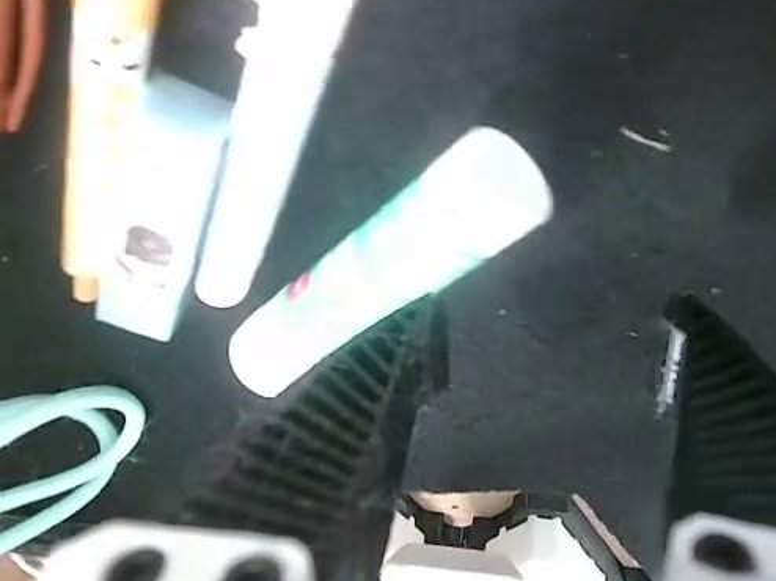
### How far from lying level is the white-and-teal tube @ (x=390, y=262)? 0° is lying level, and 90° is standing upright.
5°.

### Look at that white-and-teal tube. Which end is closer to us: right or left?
Right.

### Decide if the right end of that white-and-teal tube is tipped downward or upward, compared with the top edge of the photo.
Up.

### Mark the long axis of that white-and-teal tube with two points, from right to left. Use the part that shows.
(x=533, y=161) and (x=234, y=373)

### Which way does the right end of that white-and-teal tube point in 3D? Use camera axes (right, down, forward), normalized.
[0.57, -0.39, -0.72]

